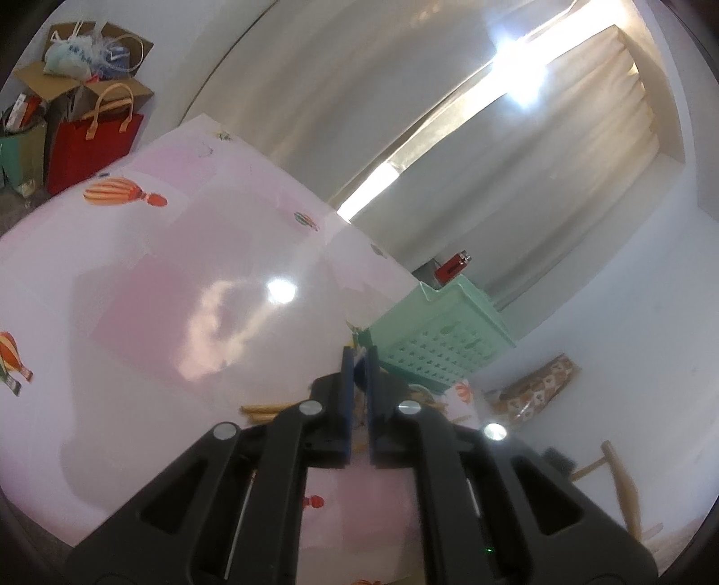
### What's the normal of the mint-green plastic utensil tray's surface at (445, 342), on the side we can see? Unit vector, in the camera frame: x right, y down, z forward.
[0.13, 0.69, -0.71]

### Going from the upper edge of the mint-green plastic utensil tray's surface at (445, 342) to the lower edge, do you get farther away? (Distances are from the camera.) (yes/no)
Yes

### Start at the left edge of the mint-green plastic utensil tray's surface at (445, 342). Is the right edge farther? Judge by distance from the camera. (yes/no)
Yes

